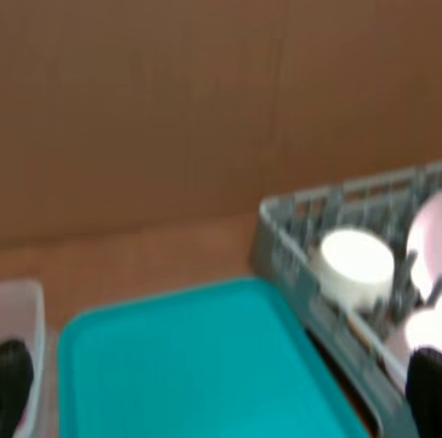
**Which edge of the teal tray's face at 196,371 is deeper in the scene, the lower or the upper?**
upper

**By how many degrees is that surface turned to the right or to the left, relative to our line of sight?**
right by 1°

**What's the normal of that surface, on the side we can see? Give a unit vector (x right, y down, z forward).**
[0.05, -0.80, -0.60]

